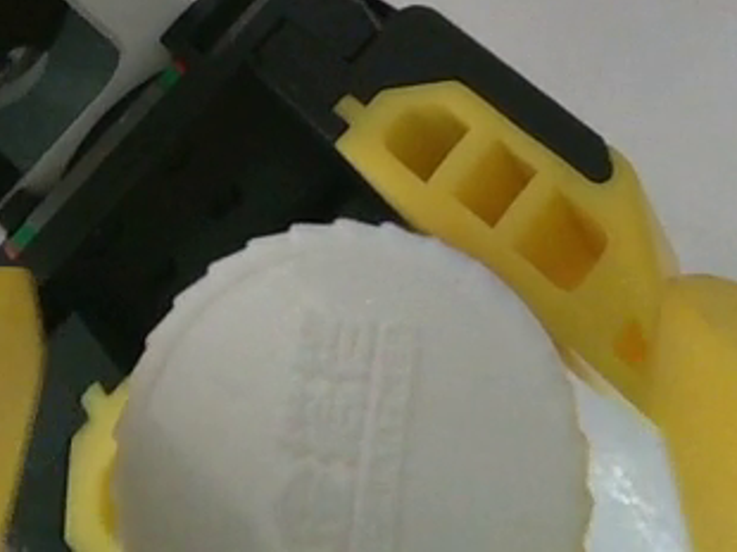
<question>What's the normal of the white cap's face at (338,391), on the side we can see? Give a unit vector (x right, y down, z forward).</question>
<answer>x=-0.09, y=-0.16, z=-0.98</answer>
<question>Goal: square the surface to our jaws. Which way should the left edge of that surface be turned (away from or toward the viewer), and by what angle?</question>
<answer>turn it 7° toward the viewer</answer>
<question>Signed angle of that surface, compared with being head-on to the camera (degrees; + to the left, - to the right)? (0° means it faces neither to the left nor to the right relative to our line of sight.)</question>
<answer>7</answer>
